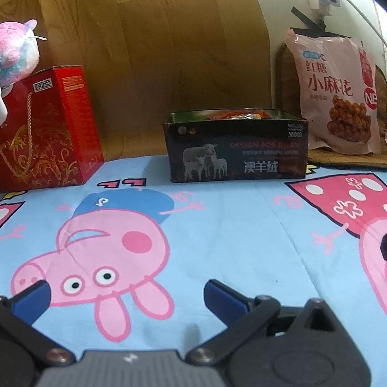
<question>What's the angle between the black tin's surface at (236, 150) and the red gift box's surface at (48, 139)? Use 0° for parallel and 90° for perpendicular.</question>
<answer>3°</answer>
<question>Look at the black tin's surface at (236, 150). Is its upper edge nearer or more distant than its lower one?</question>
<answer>Nearer</answer>
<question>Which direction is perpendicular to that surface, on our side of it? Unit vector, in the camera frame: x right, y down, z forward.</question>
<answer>(0.01, 0.43, -0.90)</answer>
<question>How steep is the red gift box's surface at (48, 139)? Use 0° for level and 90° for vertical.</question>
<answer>88°</answer>
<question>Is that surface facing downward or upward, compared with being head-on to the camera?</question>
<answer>Downward</answer>
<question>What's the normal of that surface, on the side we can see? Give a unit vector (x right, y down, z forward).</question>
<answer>(-0.02, 0.46, -0.89)</answer>
